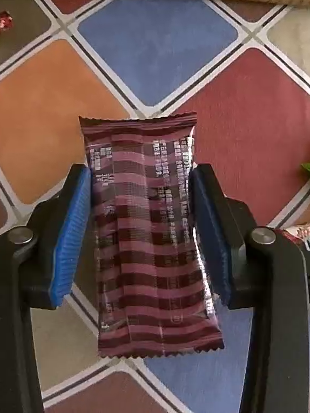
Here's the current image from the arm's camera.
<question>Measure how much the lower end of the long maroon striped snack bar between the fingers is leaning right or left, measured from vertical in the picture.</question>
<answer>right by 3°</answer>
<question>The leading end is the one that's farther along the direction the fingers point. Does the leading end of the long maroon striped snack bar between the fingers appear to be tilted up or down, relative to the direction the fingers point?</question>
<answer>up</answer>
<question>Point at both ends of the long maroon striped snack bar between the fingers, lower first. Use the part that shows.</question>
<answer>(x=154, y=357) and (x=141, y=113)</answer>
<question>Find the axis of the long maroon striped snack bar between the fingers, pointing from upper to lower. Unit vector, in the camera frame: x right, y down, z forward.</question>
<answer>(0.06, 0.98, -0.19)</answer>
